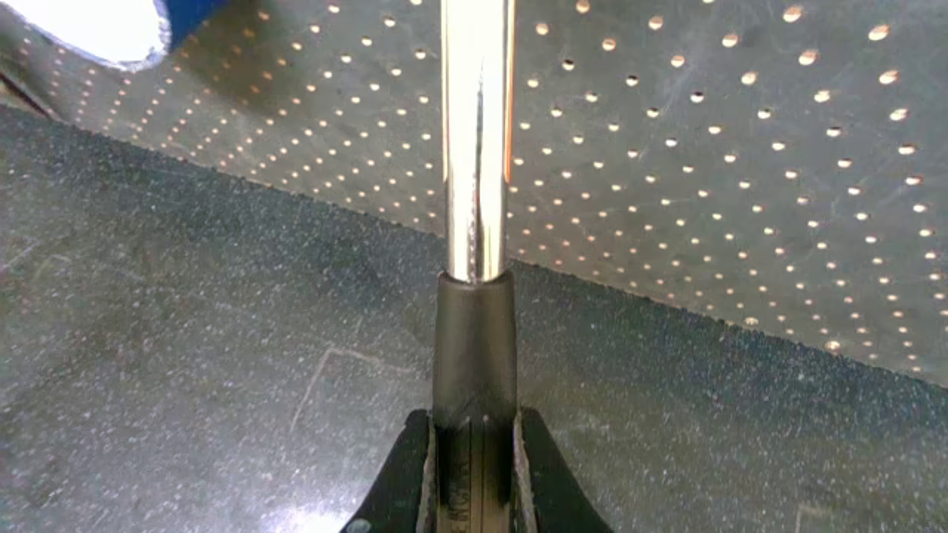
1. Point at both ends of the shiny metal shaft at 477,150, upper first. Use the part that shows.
480,0 and 474,281
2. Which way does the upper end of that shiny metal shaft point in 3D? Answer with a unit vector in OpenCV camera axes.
x=0.02, y=-0.93, z=-0.36
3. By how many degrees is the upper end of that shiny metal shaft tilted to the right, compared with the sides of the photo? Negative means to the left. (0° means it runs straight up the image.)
1
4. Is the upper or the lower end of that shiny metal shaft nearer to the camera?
the upper end
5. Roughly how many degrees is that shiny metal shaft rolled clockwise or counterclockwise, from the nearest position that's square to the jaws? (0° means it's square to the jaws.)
0°
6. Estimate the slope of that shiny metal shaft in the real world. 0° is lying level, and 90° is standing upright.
44°
